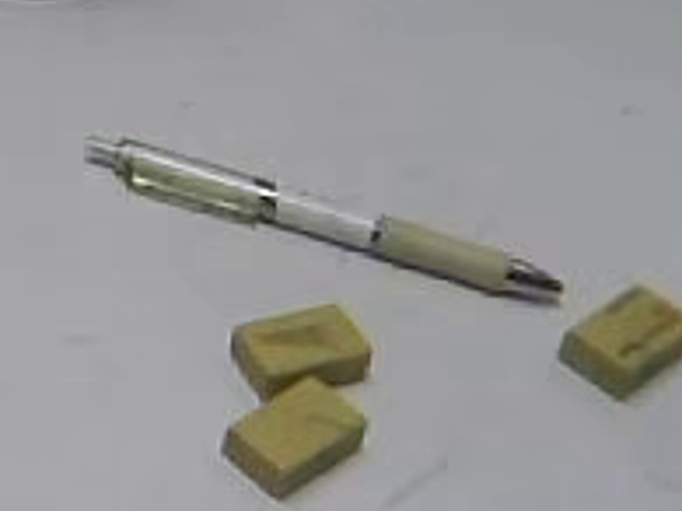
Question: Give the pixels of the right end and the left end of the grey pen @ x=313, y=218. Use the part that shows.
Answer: x=562, y=290 and x=84, y=151

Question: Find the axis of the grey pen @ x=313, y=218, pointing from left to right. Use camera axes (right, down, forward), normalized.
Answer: [0.95, 0.31, -0.08]

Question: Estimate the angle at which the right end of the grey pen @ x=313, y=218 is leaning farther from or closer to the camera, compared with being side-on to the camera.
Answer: closer by 6°

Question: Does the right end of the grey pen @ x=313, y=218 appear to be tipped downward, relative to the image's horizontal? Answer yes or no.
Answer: yes

